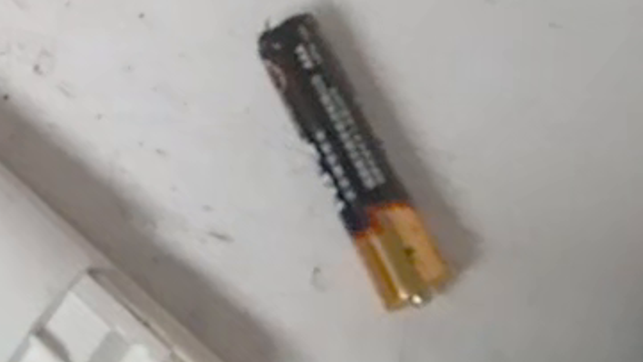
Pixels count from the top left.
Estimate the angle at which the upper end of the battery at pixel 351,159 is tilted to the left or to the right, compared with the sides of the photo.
27° to the left
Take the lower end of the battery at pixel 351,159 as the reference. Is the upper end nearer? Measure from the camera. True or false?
false
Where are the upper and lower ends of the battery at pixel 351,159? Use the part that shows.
279,21 and 425,301
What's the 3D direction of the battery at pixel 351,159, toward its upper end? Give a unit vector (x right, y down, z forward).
x=-0.46, y=-0.86, z=0.23
